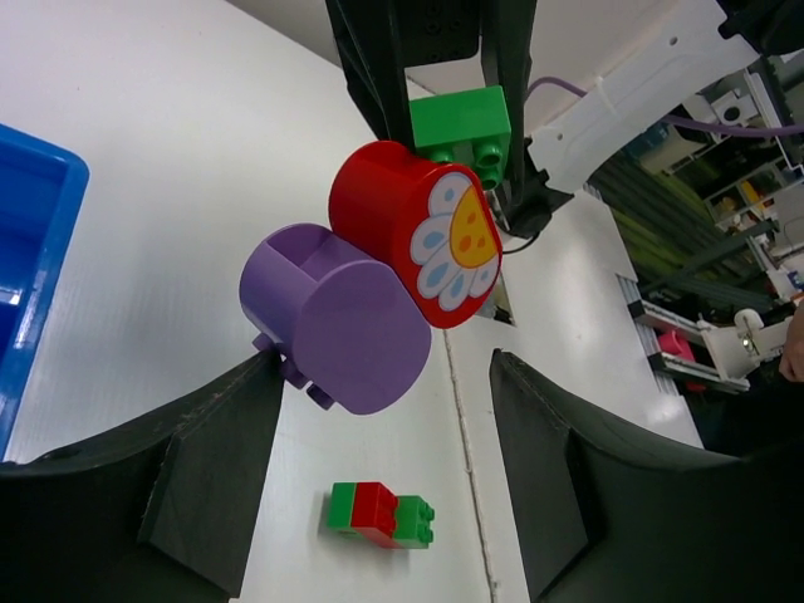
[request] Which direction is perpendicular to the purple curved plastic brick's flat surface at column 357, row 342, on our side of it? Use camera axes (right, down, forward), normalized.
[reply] x=0.59, y=0.32, z=-0.74
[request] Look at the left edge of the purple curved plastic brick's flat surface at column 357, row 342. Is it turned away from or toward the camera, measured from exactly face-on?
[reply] toward the camera
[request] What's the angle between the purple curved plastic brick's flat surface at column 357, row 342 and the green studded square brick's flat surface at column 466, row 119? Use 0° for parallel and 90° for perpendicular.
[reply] 56 deg
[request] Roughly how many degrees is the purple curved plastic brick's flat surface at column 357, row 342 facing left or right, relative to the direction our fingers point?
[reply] 39 deg right
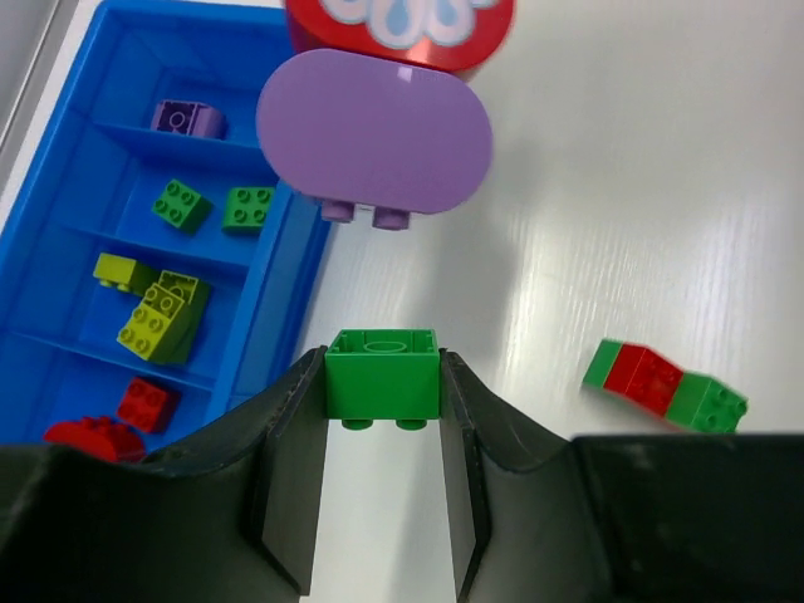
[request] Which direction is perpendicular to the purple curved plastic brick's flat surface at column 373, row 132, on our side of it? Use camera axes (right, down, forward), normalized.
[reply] x=0.14, y=0.18, z=-0.97
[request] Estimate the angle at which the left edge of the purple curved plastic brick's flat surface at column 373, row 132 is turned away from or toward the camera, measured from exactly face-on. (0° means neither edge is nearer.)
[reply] 5 deg toward the camera
